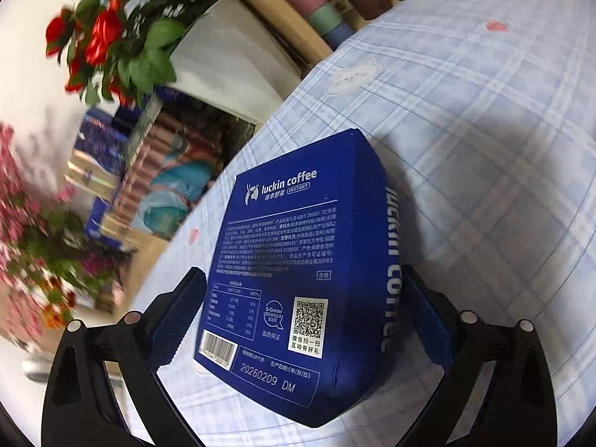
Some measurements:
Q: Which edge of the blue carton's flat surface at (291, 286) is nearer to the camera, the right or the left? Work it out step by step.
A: Normal (right, down, forward): [-0.63, -0.34, -0.70]
Result: Right
